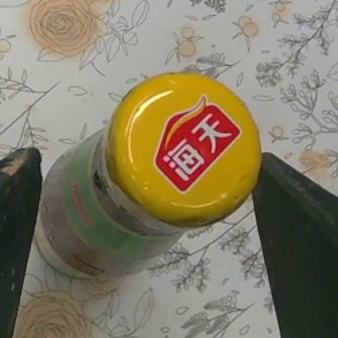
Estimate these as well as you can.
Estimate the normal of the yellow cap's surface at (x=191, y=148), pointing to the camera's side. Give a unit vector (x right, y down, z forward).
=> x=0.24, y=-0.20, z=-0.95
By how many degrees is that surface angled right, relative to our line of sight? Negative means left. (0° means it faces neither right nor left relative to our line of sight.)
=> 17
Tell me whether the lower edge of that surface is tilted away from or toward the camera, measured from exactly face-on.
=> Toward.
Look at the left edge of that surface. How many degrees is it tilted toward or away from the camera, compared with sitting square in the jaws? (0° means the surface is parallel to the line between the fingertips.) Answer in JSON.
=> {"direction": "toward", "degrees": 12}
